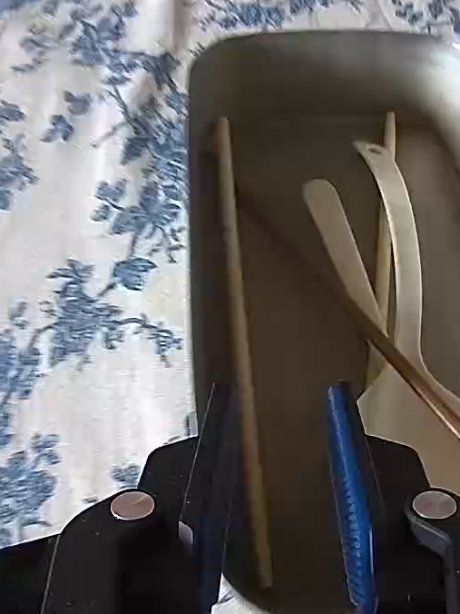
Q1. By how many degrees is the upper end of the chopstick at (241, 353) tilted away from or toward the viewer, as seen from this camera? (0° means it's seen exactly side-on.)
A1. 18° away

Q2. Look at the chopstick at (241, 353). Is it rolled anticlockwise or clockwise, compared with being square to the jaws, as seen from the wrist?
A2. Anticlockwise

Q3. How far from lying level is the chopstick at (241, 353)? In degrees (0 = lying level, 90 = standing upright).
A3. 5°

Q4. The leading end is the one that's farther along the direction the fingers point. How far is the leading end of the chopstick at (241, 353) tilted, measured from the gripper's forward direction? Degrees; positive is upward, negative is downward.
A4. 50

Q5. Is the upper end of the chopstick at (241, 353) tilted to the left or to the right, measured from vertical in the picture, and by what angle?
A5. 6° left

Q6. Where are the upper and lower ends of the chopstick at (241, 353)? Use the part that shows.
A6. (221, 117) and (267, 588)

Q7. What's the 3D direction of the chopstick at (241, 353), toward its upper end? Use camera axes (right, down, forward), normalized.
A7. (-0.08, -0.94, 0.34)

